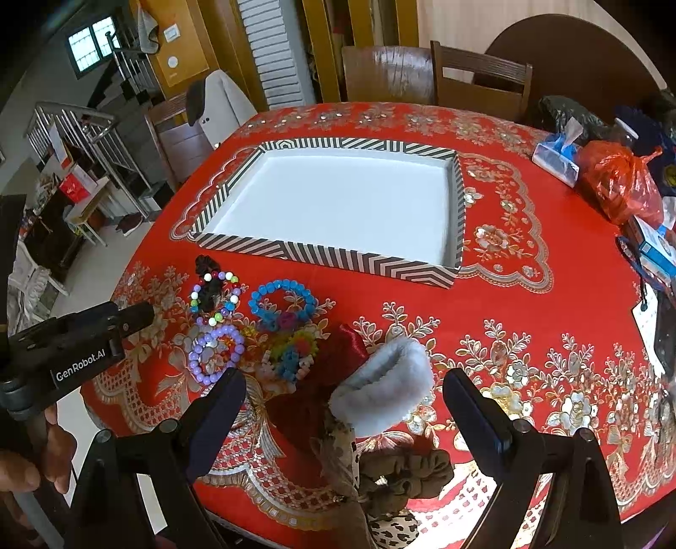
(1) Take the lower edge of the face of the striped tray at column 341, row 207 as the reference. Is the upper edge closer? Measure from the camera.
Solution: No.
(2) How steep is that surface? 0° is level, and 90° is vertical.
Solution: 1°.
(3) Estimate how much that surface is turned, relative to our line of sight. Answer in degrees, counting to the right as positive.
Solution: -11
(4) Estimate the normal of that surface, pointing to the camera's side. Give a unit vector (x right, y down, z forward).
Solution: (-0.13, -0.55, -0.83)
